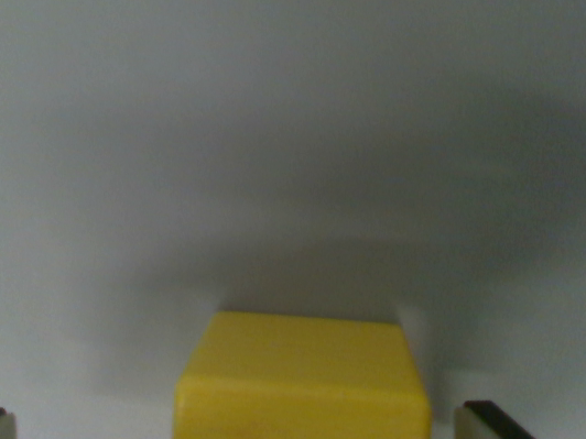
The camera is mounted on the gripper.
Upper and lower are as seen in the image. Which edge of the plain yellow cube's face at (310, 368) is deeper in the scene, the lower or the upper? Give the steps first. Normal (right, down, forward): [0.05, -0.99, -0.15]
Result: Upper
